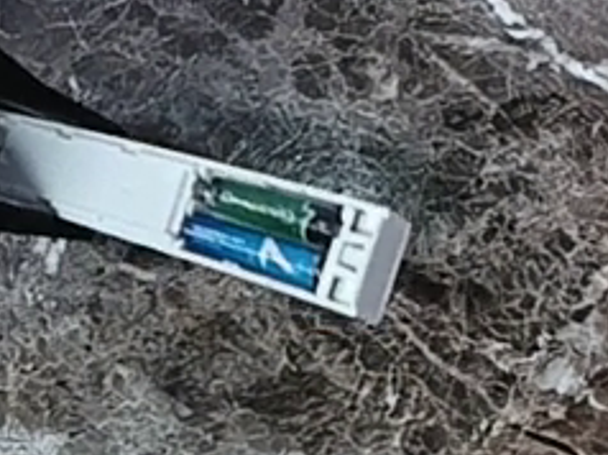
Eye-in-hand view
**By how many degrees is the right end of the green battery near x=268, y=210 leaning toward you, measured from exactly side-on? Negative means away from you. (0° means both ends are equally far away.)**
28

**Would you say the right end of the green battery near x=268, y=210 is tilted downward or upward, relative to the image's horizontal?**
Down

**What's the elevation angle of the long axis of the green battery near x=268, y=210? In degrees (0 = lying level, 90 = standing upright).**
3 degrees

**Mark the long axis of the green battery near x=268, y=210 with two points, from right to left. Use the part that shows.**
x=340, y=230 and x=196, y=191

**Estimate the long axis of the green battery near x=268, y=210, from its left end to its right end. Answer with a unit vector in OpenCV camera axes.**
[0.87, 0.24, -0.43]

